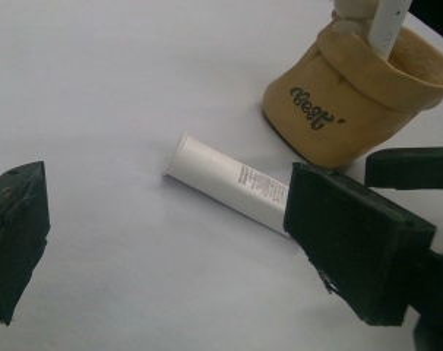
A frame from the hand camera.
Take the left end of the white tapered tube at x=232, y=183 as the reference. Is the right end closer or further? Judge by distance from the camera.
Further

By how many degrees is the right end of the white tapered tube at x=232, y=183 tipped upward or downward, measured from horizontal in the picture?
28° down

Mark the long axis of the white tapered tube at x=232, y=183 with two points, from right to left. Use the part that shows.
x=297, y=218 and x=173, y=152

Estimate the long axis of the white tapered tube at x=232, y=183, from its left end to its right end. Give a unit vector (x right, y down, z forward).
x=0.86, y=0.47, z=0.22

